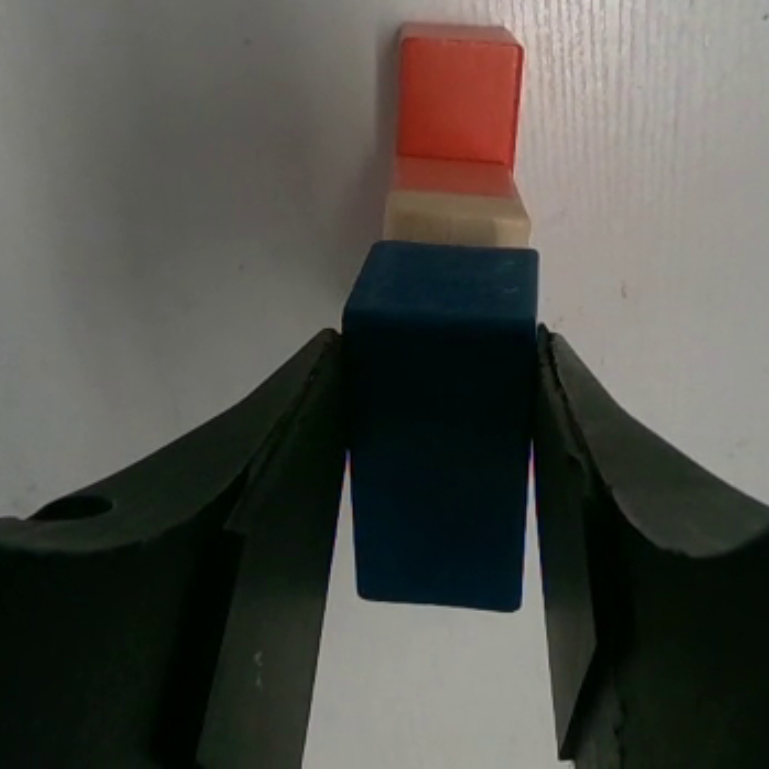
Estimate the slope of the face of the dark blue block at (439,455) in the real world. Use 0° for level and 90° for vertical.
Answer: 7°
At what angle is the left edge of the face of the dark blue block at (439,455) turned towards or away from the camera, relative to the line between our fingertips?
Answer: away by 2°
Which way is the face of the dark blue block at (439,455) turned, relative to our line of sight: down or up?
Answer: down
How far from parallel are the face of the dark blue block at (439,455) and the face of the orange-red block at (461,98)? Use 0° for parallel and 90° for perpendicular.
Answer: 5°
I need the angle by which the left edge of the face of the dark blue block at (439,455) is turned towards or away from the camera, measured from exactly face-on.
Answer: away by 5°
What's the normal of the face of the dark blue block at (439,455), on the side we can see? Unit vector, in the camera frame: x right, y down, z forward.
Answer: [-0.13, 0.50, -0.85]
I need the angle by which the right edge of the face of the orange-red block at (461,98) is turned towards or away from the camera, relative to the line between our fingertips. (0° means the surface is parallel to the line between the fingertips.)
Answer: away by 3°
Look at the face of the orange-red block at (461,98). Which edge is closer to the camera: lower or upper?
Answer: upper
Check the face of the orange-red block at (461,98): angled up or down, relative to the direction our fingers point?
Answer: up
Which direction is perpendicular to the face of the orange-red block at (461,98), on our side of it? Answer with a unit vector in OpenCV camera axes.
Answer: [-0.05, 0.50, -0.87]
